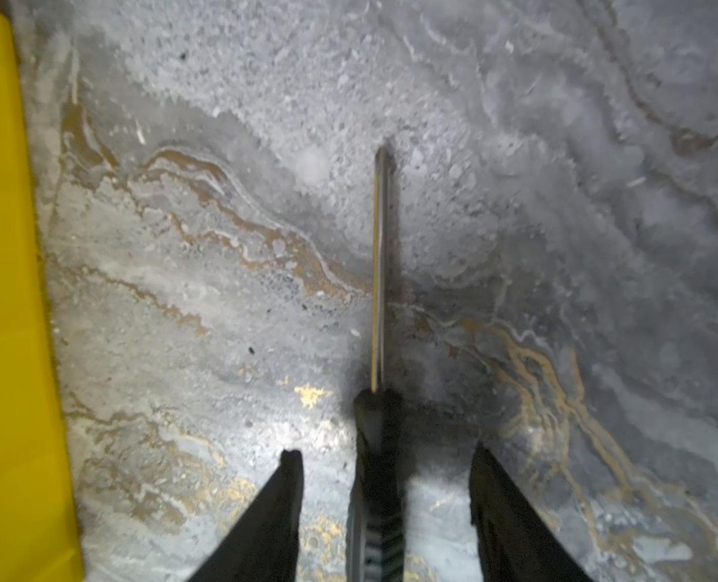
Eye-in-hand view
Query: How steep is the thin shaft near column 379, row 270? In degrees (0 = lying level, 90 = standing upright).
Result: 1 degree
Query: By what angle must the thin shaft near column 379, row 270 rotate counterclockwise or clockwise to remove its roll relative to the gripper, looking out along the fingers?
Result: turn it 1 degree counterclockwise
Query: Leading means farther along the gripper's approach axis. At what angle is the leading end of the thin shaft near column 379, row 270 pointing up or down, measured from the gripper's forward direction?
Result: 68 degrees up
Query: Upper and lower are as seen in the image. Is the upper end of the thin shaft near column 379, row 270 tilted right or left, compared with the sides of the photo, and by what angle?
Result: 1 degree right
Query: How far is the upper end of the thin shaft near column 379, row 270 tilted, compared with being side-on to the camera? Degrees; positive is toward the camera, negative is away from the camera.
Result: 2
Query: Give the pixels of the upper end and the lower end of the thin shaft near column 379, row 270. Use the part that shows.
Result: column 382, row 145 and column 376, row 392
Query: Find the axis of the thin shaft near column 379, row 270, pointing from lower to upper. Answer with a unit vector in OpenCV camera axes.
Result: (0.02, -1.00, -0.08)
